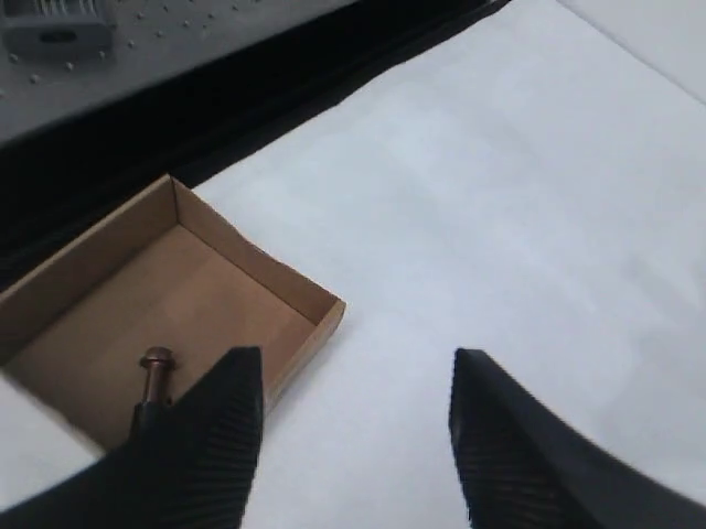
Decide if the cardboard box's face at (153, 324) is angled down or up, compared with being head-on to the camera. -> Up.
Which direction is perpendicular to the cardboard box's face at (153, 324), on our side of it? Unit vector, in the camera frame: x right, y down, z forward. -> (0.20, -0.48, -0.85)
